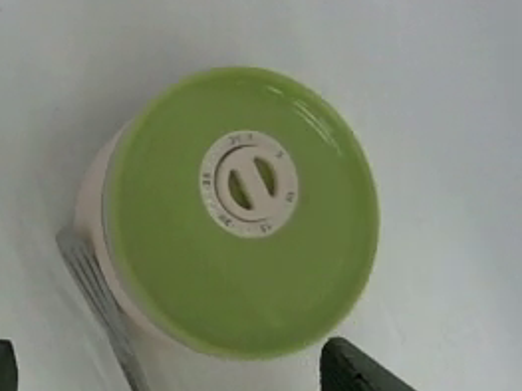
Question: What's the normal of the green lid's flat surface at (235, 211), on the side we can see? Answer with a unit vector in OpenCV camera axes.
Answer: x=0.47, y=-0.15, z=-0.87

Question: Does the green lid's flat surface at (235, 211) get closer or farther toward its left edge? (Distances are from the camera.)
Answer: closer

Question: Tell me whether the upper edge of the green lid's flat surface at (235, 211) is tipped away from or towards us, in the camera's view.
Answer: away from us

